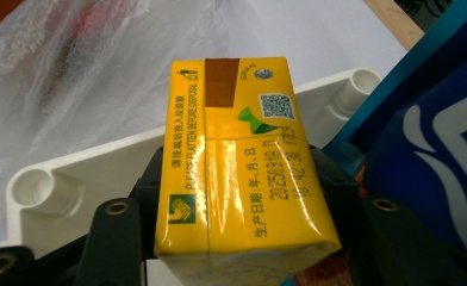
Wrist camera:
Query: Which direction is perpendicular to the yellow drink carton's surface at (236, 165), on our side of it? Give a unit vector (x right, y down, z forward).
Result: (-0.02, -0.49, -0.87)
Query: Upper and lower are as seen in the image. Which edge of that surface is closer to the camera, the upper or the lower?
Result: Lower.
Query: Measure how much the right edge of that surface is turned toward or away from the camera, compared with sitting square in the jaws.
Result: Toward by 5°.
